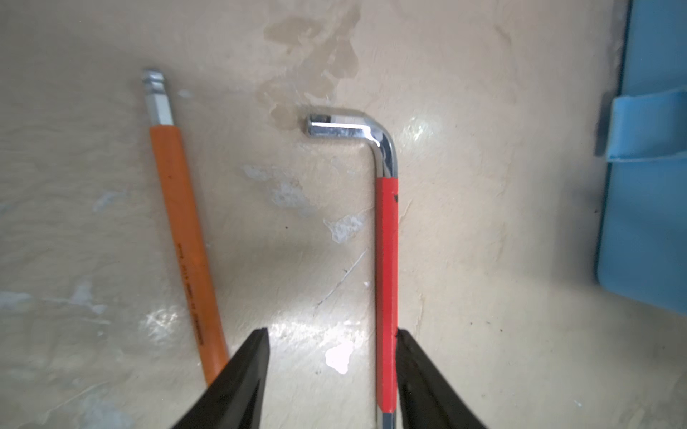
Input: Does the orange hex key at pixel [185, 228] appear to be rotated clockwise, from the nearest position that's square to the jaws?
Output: Nope.
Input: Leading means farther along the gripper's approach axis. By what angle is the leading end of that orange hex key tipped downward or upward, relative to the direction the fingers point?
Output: 70 degrees upward.
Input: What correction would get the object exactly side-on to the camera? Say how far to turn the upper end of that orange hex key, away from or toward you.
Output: Turn it 6 degrees away from me.
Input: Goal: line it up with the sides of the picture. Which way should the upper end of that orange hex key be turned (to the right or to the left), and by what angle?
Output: Turn it 12 degrees to the right.
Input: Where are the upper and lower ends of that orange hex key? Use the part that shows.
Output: [150, 68] and [218, 380]
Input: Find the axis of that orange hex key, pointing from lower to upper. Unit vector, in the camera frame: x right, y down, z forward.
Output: [-0.15, -0.98, -0.15]
